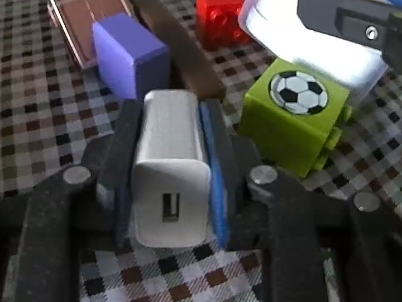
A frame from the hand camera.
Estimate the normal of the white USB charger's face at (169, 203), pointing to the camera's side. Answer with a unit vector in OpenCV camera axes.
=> (0.08, 0.55, -0.83)
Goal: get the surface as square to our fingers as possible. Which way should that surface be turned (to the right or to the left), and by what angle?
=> turn it to the right by 1 degree
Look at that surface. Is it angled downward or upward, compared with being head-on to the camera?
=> downward
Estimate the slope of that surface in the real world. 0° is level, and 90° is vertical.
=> 68 degrees
